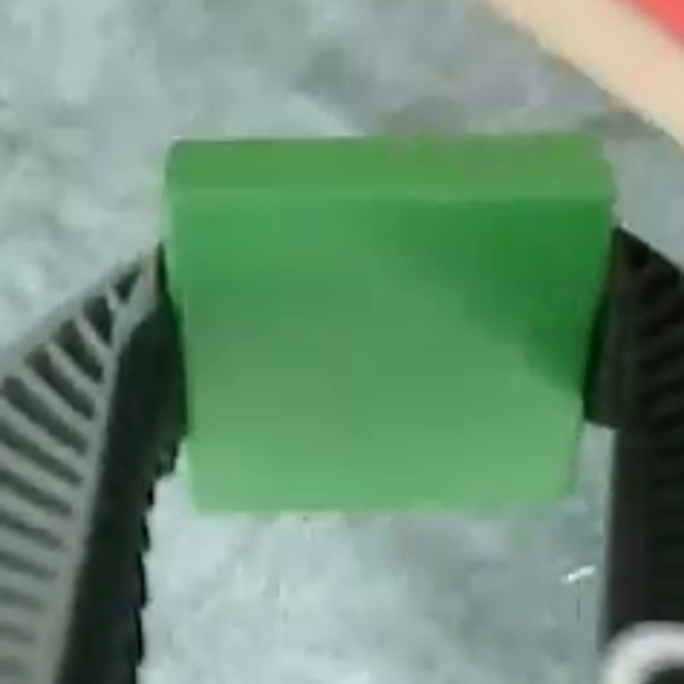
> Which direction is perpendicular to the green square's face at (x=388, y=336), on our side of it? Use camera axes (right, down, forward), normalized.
(0.01, 0.68, -0.74)
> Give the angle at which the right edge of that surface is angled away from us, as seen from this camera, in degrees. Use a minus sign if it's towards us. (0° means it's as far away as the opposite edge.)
3
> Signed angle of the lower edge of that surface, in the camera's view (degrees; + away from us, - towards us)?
42
